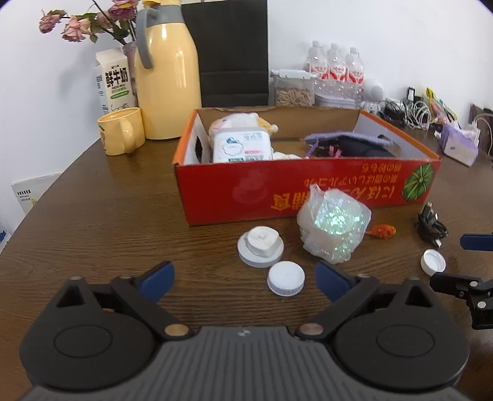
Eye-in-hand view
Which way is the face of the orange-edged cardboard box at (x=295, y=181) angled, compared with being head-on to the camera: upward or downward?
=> down
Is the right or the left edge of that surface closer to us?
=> left
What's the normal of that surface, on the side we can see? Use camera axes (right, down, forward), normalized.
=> x=0.12, y=0.63, z=-0.77
